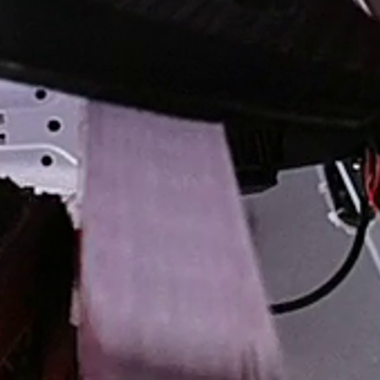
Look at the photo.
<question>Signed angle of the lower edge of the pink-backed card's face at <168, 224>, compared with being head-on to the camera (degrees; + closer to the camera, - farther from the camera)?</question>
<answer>48</answer>
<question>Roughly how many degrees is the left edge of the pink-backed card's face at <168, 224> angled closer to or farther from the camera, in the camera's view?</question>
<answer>closer by 10 degrees</answer>
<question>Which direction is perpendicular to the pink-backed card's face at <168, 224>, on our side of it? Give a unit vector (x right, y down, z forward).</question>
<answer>[0.13, -0.77, -0.62]</answer>
